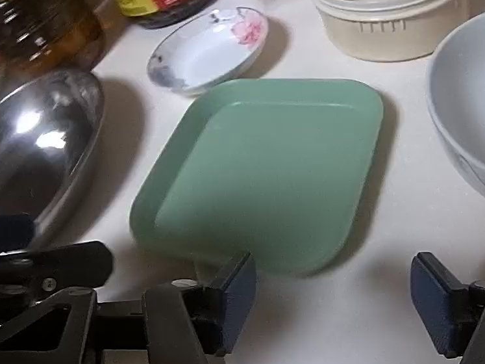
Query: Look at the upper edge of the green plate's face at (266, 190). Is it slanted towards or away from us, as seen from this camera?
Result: Away from us.
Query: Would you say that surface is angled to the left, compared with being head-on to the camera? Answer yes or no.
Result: Yes.
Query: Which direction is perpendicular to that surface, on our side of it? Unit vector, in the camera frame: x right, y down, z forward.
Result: x=-0.35, y=-0.59, z=-0.73
